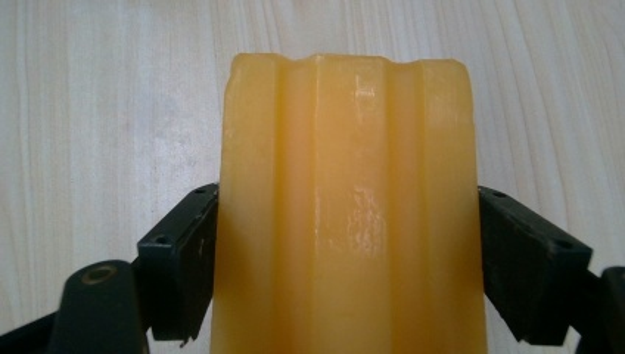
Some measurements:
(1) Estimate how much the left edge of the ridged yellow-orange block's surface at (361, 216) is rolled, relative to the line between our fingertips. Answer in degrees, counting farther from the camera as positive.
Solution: -5
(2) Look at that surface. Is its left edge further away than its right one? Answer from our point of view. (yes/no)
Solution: no
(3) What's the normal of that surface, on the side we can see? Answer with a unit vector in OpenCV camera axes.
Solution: (0.09, -0.06, -0.99)
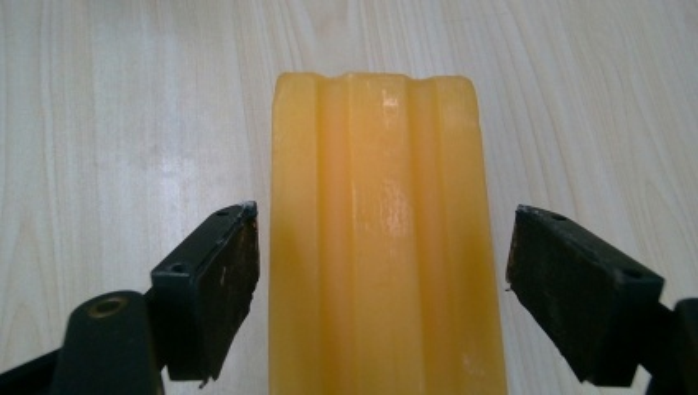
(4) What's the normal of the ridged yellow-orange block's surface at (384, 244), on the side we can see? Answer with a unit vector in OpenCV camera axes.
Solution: (0.07, -0.19, -0.98)
